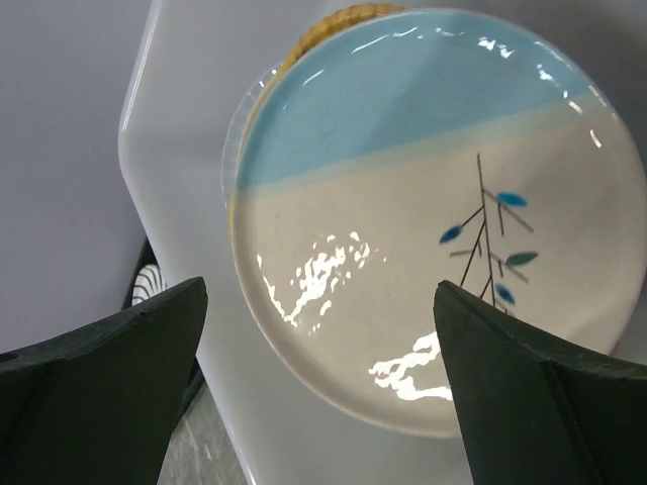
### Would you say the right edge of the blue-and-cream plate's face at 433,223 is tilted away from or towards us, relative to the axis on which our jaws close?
towards

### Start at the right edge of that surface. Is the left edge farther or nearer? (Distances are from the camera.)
farther

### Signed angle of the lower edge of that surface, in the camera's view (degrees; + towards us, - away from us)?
-4

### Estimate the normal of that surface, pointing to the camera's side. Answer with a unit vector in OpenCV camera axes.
x=-0.51, y=0.10, z=-0.86

